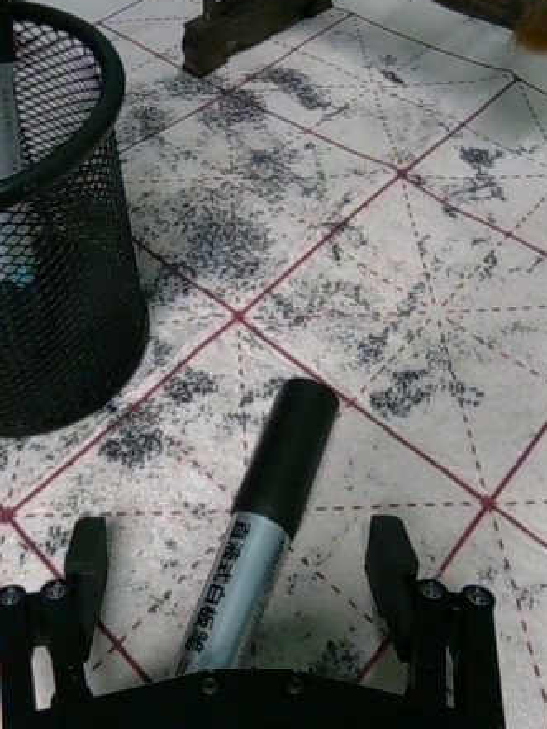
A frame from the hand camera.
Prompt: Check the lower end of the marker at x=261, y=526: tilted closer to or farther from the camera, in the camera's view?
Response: closer

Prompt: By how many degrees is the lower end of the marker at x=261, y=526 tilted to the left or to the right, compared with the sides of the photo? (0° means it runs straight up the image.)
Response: left by 20°

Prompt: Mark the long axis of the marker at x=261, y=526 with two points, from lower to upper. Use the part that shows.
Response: x=202, y=687 and x=314, y=382

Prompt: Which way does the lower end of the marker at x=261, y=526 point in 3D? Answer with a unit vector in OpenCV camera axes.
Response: [-0.32, 0.78, -0.53]

